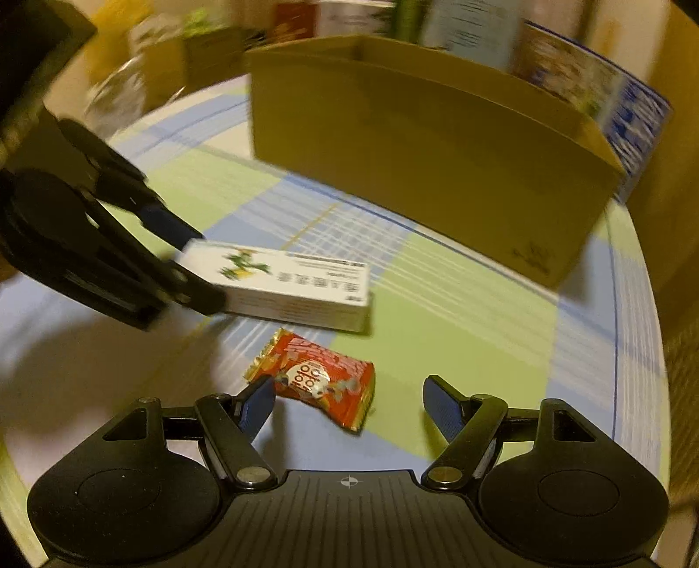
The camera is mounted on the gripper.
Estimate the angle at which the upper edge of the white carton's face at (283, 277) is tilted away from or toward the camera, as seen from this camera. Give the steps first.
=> Normal (right, down, forward): [0.13, -0.66, -0.74]
Result: Away by 42 deg.
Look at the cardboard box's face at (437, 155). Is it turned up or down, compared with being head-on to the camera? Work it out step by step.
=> Normal (right, down, forward): [-0.50, 0.64, -0.58]
Result: Down.
